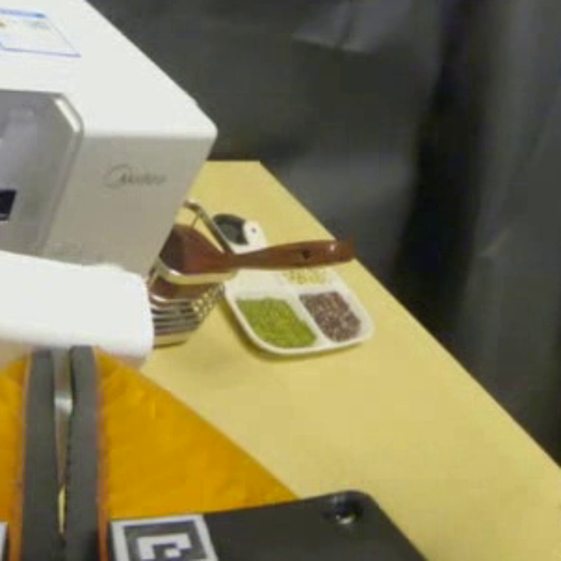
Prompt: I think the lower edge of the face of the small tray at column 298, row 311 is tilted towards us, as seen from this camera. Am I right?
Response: Yes.

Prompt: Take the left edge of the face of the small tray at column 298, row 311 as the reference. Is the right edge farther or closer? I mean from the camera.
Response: Farther.

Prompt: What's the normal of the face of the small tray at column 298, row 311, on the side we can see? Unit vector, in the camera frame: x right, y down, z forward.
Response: (0.44, -0.59, -0.68)

